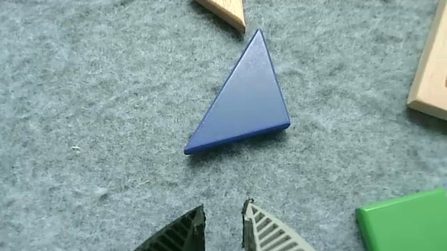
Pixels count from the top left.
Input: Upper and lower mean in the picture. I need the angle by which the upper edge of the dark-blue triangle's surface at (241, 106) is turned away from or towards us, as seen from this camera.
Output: Away by 24°.
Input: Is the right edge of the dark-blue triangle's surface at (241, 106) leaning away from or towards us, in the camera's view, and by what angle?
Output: 0°.
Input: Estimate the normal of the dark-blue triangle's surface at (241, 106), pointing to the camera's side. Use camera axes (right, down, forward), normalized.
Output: (-0.06, -0.36, -0.93)
